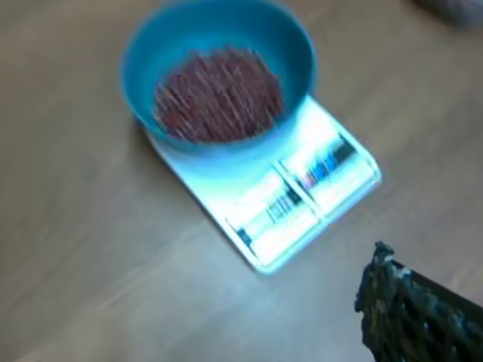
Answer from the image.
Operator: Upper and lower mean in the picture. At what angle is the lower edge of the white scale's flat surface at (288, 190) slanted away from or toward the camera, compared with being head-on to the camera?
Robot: toward by 17 deg
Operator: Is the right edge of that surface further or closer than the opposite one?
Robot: further
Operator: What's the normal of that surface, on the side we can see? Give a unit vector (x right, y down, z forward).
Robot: (0.09, -0.30, -0.95)
